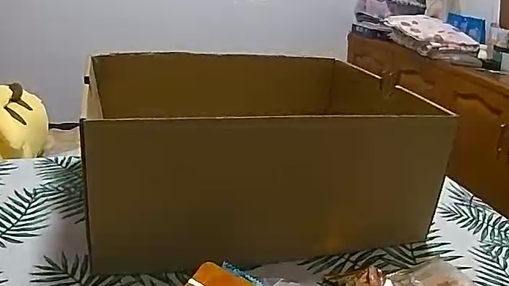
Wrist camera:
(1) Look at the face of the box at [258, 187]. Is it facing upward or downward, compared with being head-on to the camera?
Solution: downward
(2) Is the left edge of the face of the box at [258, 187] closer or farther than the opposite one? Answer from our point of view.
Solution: closer
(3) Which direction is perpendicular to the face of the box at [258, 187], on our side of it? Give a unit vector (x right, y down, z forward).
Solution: x=0.32, y=0.40, z=-0.86
